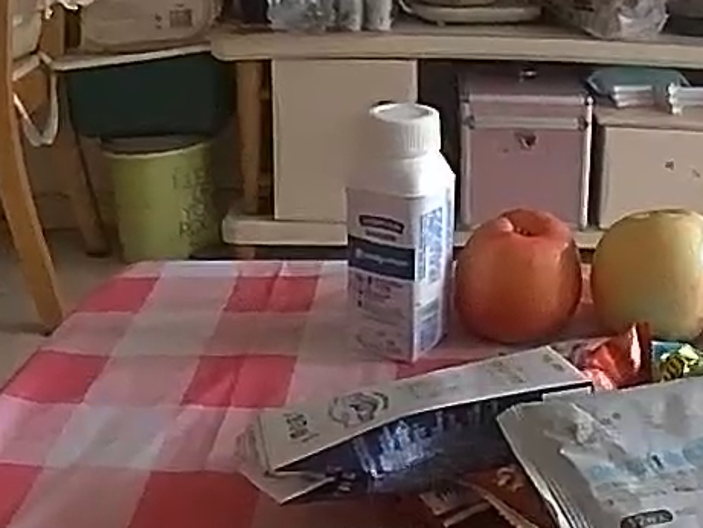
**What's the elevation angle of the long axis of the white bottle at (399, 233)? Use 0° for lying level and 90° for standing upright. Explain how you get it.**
Ends: lower (399, 362); upper (400, 104)
Axis, upper to lower (right, down, forward): (0.01, 0.94, 0.34)
Up: (-0.03, -0.92, -0.40)
Result: 87 degrees

